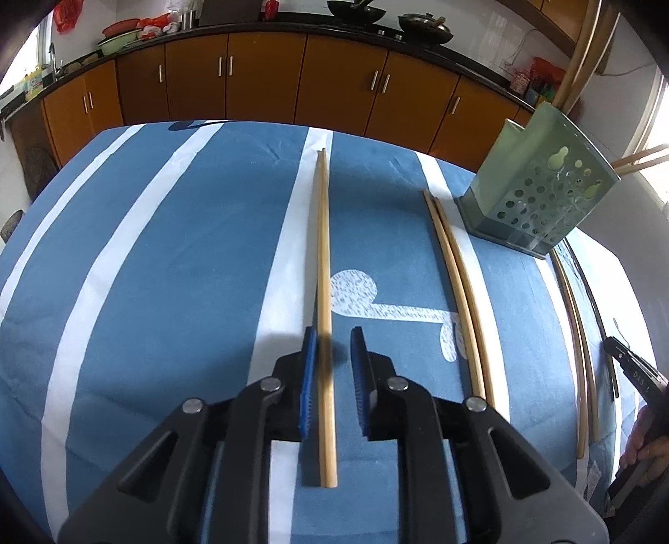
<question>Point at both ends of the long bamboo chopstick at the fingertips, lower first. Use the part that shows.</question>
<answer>column 329, row 487 and column 323, row 148</answer>
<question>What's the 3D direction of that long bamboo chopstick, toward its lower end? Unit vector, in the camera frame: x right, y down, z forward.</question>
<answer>x=0.03, y=0.81, z=-0.59</answer>
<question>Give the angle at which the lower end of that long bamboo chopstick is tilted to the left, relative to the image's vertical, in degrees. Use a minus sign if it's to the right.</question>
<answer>-1</answer>
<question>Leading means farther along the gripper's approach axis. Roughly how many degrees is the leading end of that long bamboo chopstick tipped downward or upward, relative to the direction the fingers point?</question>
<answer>39 degrees upward.</answer>
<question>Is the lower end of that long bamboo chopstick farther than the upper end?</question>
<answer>Nope.</answer>
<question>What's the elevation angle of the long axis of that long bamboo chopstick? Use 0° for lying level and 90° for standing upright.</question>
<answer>1 degree.</answer>
